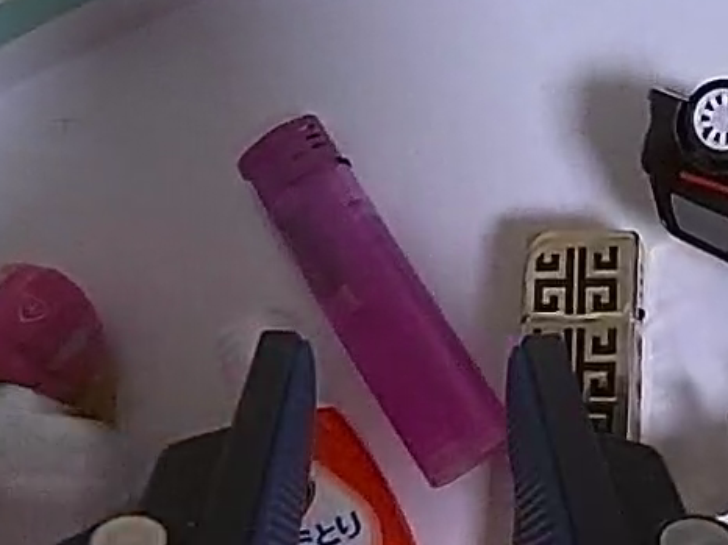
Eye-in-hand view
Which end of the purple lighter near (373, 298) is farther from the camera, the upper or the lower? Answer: Upper
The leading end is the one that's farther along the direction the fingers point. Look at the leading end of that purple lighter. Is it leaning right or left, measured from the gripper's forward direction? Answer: Left
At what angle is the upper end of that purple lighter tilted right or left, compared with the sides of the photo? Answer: Left by 31 degrees
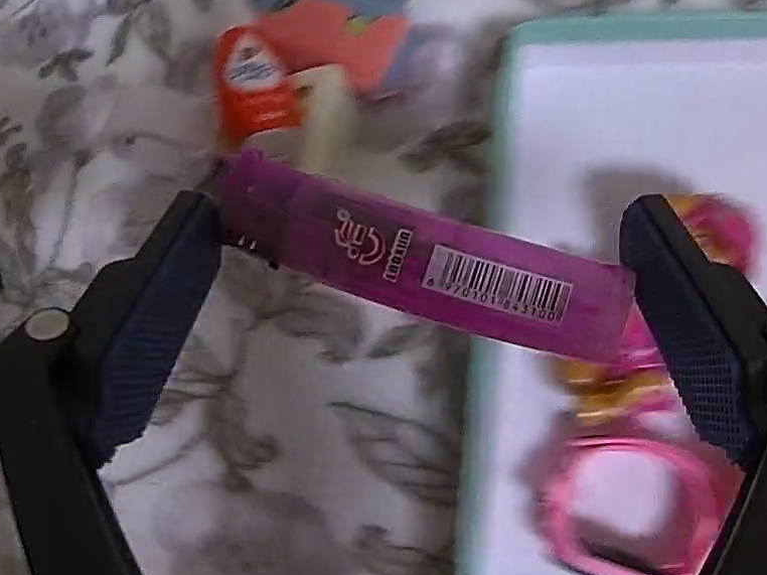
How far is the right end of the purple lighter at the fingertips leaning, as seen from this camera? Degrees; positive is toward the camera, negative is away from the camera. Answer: 5
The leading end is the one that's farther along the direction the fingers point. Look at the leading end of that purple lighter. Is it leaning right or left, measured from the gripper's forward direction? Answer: Left
